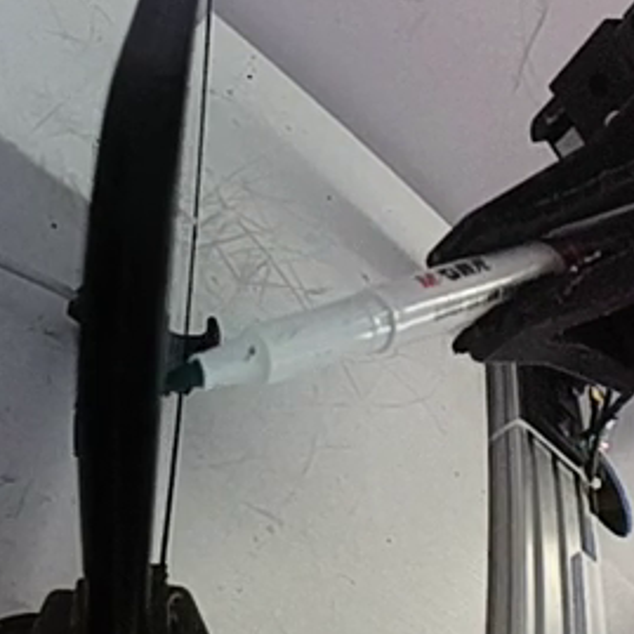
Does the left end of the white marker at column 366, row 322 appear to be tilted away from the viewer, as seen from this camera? No.
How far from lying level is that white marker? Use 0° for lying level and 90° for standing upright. 29 degrees.
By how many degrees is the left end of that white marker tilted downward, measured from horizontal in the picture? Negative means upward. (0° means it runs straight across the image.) 18
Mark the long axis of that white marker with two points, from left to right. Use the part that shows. column 167, row 383 and column 563, row 253
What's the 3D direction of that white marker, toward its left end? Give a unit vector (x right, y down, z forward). x=-0.85, y=0.25, z=-0.47
